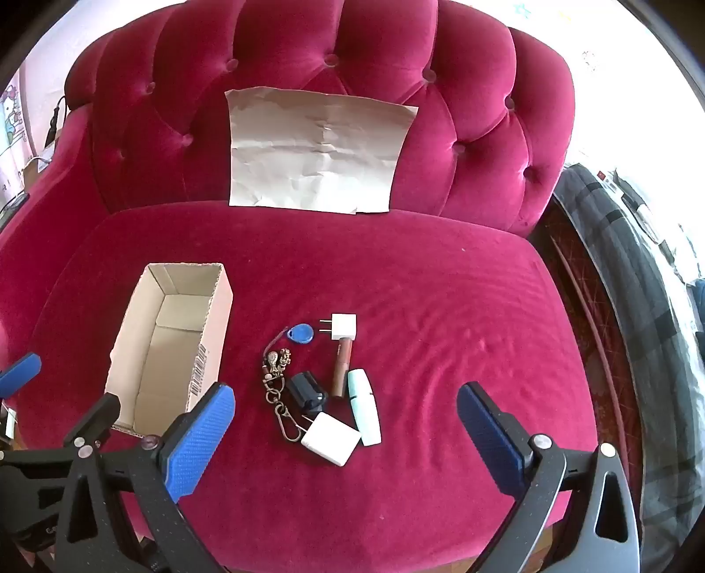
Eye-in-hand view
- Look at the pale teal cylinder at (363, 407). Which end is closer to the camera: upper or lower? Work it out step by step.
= Ends: upper (354, 369); lower (372, 445)
Axis, lower to upper (right, down, forward): [-0.22, -0.81, 0.55]
Result: Lower
